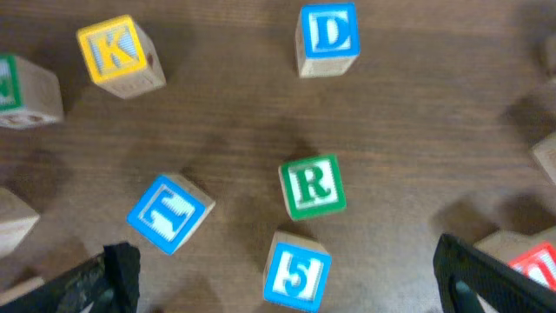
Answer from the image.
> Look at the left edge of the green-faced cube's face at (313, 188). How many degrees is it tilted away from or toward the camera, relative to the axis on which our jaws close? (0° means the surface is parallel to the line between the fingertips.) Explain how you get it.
Normal (right, down, forward): x=0.03, y=-0.05, z=-1.00
Line between the fingertips: x=1.00, y=0.01, z=0.00
Result: 2 degrees toward the camera
